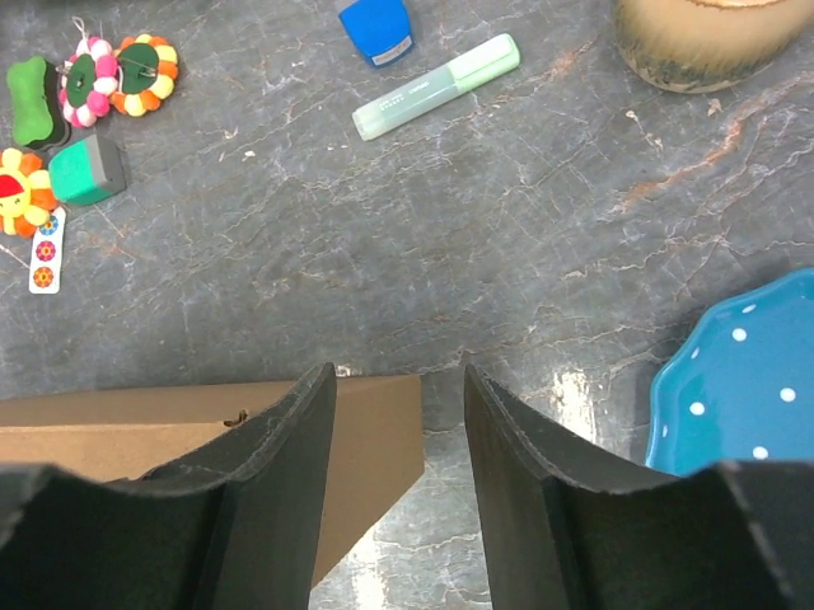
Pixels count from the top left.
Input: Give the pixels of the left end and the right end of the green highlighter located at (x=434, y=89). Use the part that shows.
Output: (x=357, y=127) and (x=517, y=49)
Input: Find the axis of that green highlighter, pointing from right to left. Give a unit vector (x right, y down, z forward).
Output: x=-0.91, y=0.37, z=0.20
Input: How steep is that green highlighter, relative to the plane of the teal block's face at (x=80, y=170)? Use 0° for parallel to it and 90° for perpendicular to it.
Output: 0 degrees
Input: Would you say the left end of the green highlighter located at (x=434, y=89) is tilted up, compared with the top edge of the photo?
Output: nope
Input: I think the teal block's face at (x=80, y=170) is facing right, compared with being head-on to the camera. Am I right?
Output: nope
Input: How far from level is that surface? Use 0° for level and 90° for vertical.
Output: 2 degrees
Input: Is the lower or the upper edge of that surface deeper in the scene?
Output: upper
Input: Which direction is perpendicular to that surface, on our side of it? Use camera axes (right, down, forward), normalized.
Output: x=-0.25, y=-0.07, z=-0.97
